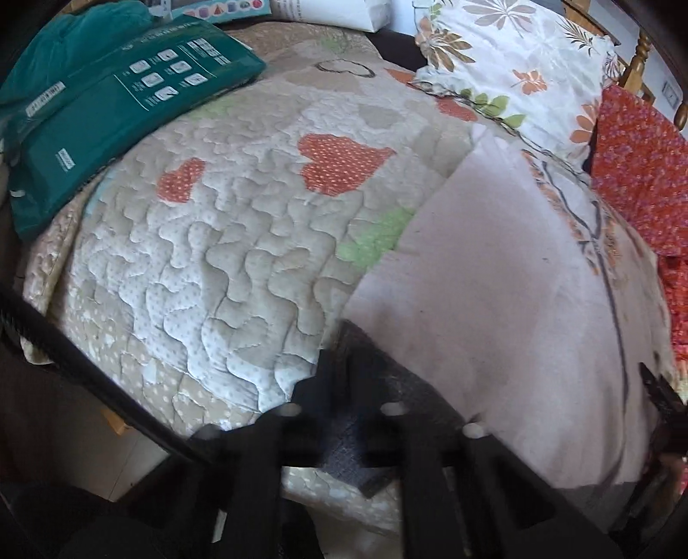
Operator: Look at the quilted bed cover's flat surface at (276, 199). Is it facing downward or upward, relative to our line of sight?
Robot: up
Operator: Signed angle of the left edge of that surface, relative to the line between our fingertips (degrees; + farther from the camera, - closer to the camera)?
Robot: -12
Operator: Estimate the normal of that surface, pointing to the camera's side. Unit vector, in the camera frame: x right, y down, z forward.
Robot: x=0.23, y=-0.47, z=-0.85
